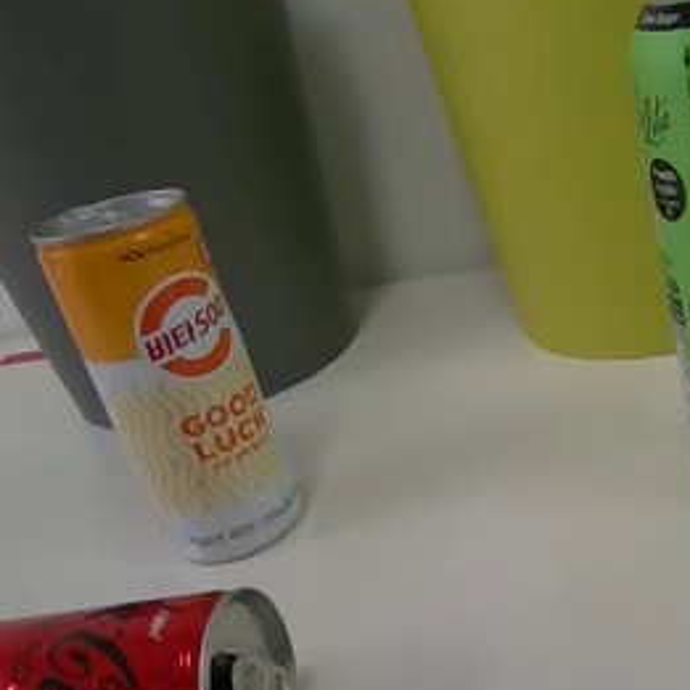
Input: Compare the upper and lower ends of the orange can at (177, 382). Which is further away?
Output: lower
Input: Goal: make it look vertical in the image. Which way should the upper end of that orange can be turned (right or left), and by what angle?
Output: turn it 24° right
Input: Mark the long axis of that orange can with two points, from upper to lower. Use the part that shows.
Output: (97, 202) and (252, 551)
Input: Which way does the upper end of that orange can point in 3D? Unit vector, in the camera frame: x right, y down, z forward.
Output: [-0.30, -0.90, -0.31]
